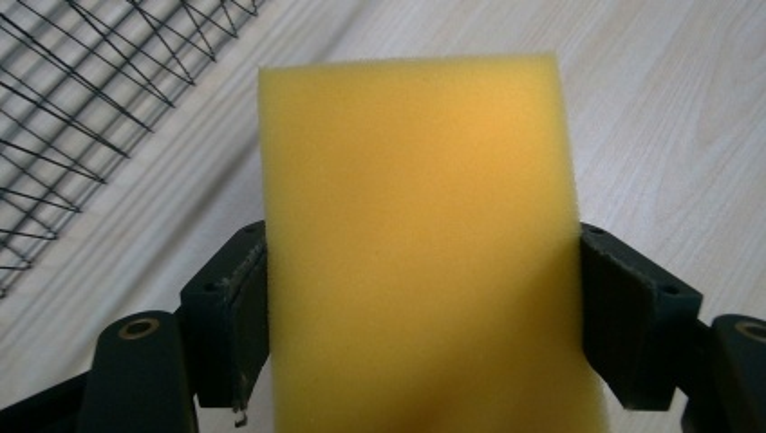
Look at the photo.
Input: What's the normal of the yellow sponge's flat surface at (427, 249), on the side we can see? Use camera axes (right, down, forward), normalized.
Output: x=0.03, y=-0.04, z=-1.00
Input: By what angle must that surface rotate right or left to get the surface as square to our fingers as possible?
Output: Turn it left by 2 degrees.
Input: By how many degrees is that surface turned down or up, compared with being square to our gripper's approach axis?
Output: Up by 20 degrees.
